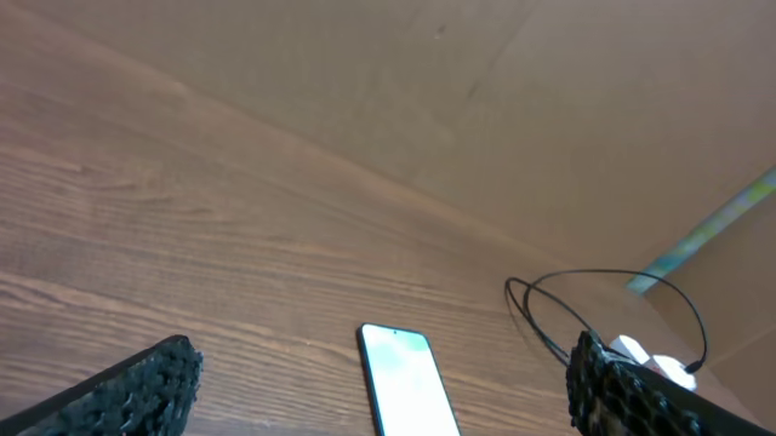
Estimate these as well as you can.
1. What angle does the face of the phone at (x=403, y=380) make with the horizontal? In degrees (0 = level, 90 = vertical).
2°
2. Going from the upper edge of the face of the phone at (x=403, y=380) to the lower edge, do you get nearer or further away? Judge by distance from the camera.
nearer
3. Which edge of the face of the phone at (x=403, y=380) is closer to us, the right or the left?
left
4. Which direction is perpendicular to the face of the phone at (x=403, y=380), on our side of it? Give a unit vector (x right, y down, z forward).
(0.51, -0.72, -0.47)
